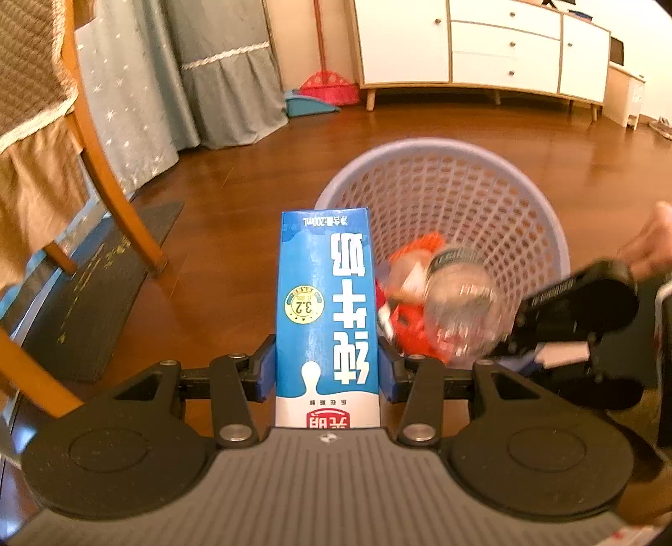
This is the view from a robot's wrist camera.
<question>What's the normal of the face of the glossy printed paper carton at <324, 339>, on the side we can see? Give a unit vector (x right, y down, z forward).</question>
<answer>x=-0.07, y=-0.38, z=-0.92</answer>
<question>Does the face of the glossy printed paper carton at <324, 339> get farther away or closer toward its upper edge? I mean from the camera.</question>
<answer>Farther away</answer>
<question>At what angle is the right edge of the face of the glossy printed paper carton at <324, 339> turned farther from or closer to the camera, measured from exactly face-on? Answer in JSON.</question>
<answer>{"direction": "closer", "degrees": 6}</answer>
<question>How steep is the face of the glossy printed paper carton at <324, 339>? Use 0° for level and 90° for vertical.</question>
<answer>23 degrees</answer>
